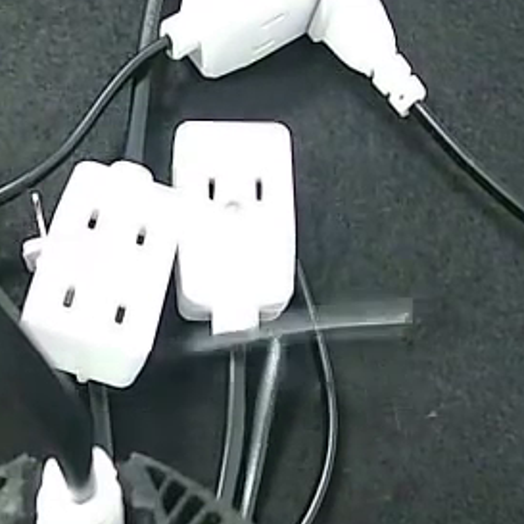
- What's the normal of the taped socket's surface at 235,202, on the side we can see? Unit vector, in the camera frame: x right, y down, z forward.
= (0.10, -0.40, -0.91)
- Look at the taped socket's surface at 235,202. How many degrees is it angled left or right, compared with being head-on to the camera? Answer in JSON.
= {"direction": "right", "degrees": 4}
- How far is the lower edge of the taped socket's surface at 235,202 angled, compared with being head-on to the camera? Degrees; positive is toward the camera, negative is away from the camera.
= 28
